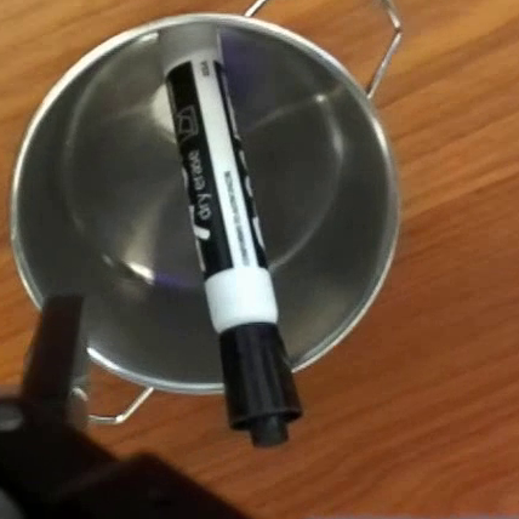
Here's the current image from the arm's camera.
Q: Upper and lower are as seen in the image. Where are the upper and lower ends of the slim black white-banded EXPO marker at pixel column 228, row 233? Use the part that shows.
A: column 182, row 24 and column 274, row 444
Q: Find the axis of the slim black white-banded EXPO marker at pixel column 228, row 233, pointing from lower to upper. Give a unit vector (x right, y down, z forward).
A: x=-0.21, y=-0.95, z=0.21
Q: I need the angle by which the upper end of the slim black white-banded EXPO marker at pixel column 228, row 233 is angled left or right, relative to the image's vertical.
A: 12 deg left
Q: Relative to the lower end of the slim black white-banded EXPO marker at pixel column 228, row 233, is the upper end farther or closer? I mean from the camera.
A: Farther
